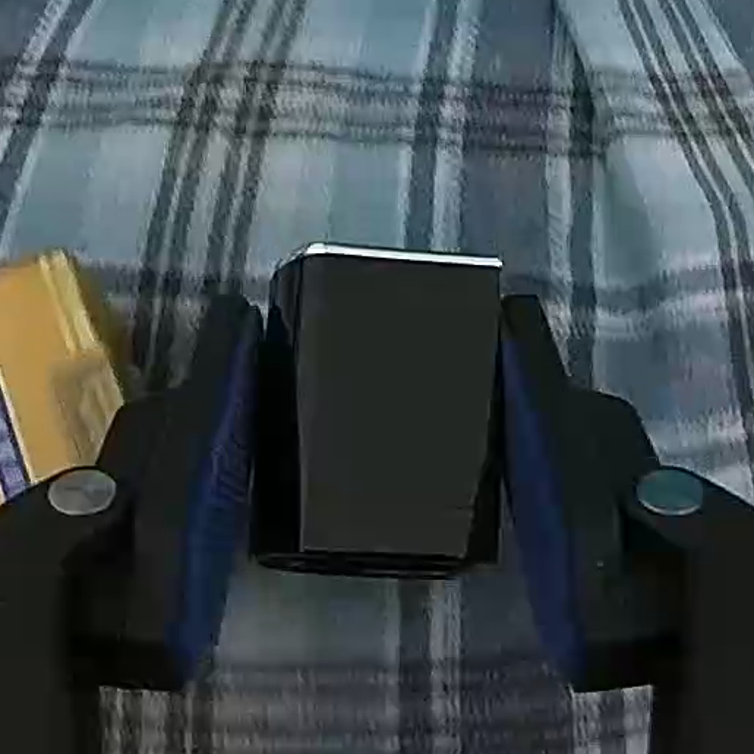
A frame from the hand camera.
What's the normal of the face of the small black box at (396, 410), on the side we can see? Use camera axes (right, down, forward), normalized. [0.00, -0.26, -0.97]
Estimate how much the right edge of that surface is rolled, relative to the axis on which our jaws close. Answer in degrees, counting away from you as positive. -1
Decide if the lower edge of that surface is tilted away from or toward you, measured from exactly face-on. toward
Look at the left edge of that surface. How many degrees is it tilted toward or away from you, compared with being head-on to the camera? toward by 1°
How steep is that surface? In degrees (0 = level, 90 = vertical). 6°
